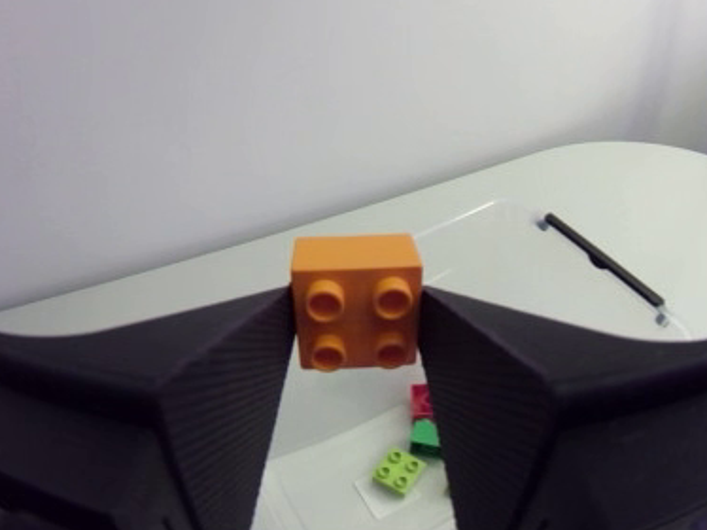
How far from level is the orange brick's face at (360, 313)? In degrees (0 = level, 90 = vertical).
66°
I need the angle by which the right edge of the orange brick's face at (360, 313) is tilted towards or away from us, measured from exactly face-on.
2° away
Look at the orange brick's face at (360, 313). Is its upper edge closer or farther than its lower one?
Closer
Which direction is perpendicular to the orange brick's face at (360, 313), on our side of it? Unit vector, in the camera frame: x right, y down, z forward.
[0.02, 0.35, -0.94]
